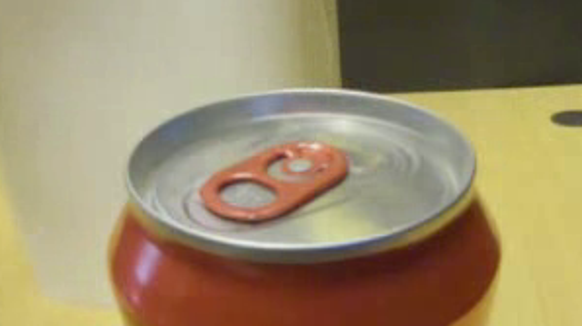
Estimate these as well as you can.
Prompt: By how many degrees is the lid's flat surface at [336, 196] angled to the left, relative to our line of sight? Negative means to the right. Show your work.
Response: Normal (right, down, forward): x=-0.05, y=-0.83, z=-0.55
Result: 2

